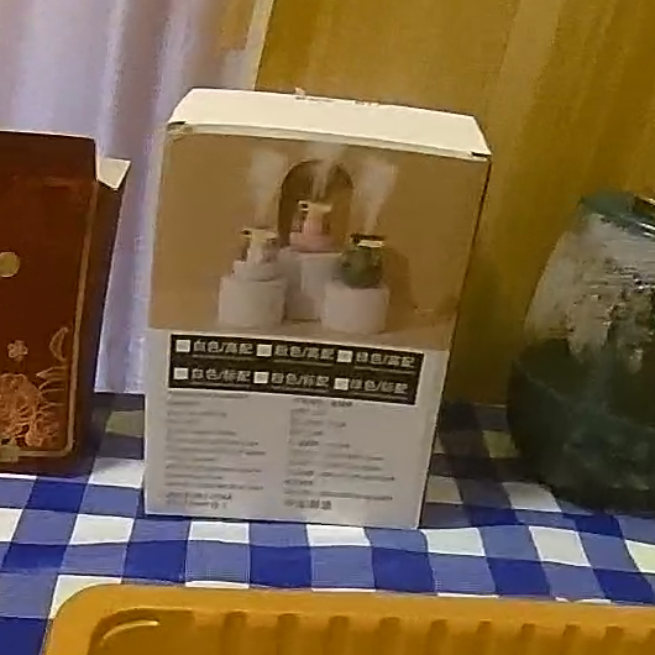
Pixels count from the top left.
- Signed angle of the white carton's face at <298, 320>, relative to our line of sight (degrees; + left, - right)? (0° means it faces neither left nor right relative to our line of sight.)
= 2
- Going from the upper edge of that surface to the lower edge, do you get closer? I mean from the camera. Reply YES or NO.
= NO
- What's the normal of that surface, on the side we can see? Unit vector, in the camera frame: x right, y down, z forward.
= x=0.00, y=0.33, z=-0.94
